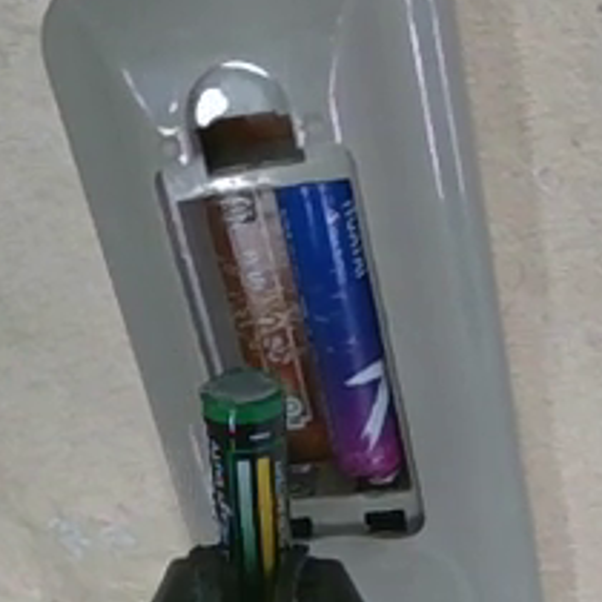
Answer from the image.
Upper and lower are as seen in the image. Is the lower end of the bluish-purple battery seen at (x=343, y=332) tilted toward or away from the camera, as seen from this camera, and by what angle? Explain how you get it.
Ends: lower (x=373, y=483); upper (x=313, y=181)
Axis, upper to lower (right, down, forward): [0.18, 0.88, 0.44]
Result: 28 degrees away from the camera

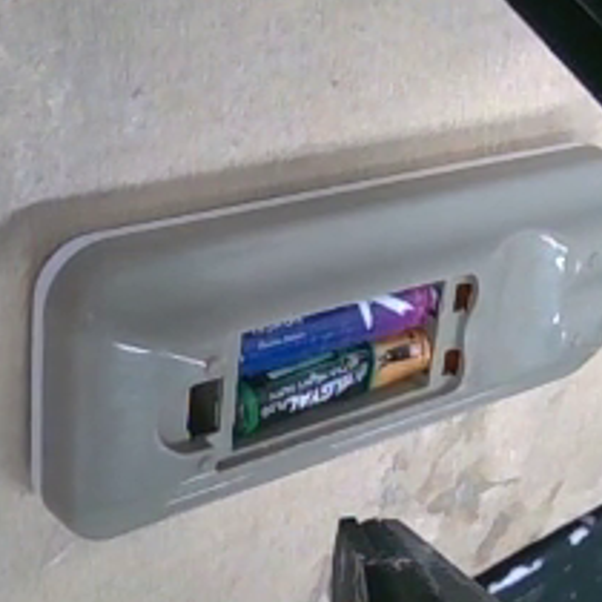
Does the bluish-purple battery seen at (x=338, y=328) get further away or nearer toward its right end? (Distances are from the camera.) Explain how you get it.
Ends: right (x=440, y=300); left (x=237, y=355)
Axis, left to right (right, down, forward): [0.76, -0.19, 0.63]
Result: further away

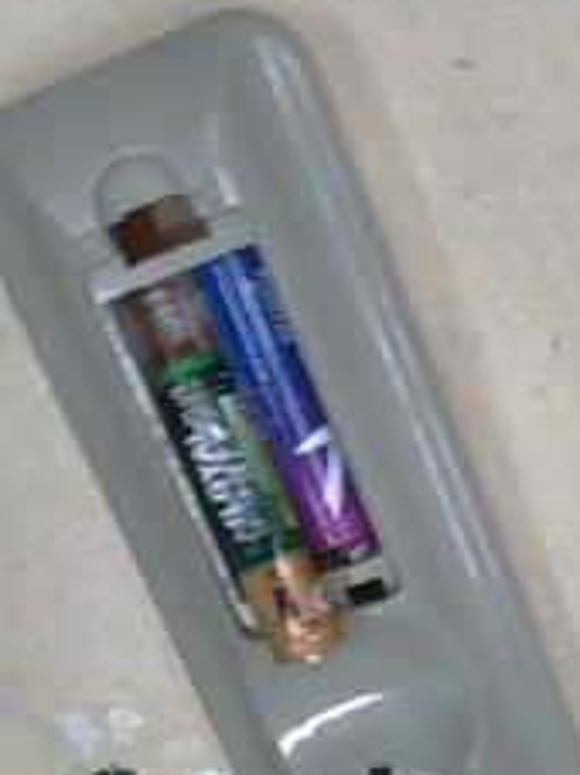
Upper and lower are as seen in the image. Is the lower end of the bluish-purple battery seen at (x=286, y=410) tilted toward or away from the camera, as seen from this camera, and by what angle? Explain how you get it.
Ends: lower (x=350, y=563); upper (x=221, y=256)
Axis, upper to lower (right, down, forward): [0.38, 0.90, 0.21]
Result: 13 degrees away from the camera

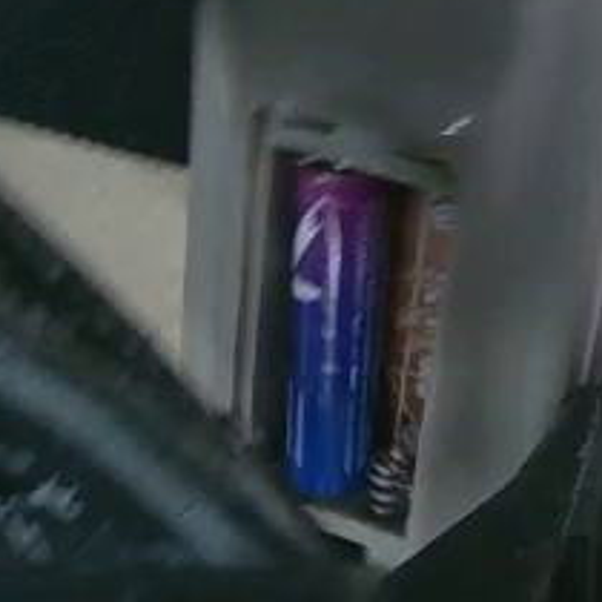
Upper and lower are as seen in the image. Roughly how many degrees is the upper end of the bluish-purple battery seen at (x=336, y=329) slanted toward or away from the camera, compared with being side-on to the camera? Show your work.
Ends: upper (x=343, y=166); lower (x=329, y=497)
Axis, lower to upper (right, down, forward): [0.02, -0.94, -0.34]
Result: 22 degrees toward the camera

